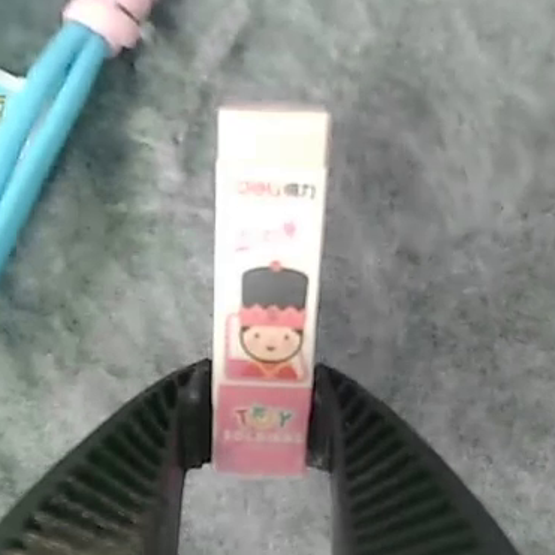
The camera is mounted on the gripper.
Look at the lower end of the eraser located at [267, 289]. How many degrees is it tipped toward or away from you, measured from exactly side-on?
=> away by 21 deg
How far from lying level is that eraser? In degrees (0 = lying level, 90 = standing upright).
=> 11 deg
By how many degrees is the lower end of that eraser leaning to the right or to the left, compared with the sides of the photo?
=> left by 2 deg
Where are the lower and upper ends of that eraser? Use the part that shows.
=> [262, 476] and [272, 105]
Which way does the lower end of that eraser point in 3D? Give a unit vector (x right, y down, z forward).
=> [-0.03, 0.95, 0.31]
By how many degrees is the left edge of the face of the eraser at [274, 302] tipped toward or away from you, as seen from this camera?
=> away by 2 deg
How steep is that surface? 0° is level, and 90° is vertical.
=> 11 deg
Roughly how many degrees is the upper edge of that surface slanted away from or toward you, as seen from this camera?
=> toward by 20 deg
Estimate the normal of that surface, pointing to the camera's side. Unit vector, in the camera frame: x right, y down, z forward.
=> [-0.03, 0.31, -0.95]
